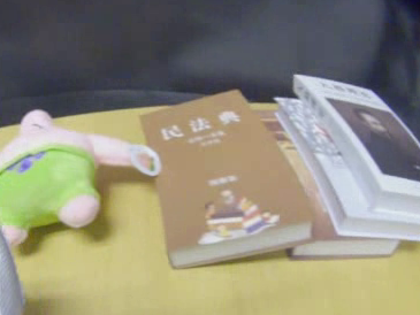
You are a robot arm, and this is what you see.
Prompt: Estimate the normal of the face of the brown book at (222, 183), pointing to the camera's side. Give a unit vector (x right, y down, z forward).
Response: (-0.20, -0.73, -0.66)

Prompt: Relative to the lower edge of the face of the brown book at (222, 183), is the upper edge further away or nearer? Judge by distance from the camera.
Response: further away

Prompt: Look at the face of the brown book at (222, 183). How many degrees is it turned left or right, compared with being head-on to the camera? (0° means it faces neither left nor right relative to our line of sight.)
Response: 13° left

